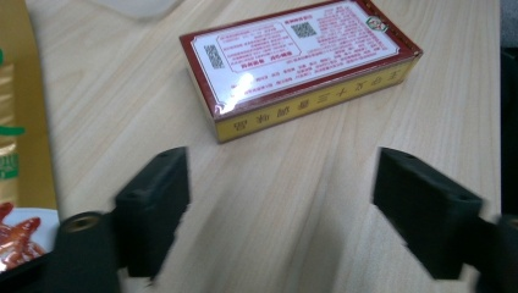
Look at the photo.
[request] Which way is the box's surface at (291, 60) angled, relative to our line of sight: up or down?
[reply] up
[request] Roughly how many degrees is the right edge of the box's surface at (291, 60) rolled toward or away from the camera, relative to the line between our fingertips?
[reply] 2° away
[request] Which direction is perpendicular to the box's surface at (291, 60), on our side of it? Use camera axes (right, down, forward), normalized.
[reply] (0.04, -0.45, -0.89)
